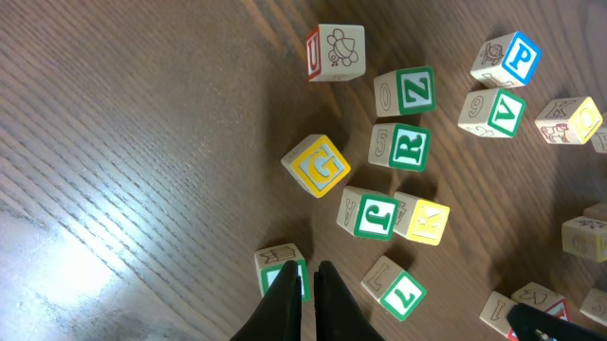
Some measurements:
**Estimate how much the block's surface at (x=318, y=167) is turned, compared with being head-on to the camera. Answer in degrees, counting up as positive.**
-7

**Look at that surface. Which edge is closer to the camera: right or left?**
The left edge.

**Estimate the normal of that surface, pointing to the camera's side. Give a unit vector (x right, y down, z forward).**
(0.26, 0.12, -0.96)

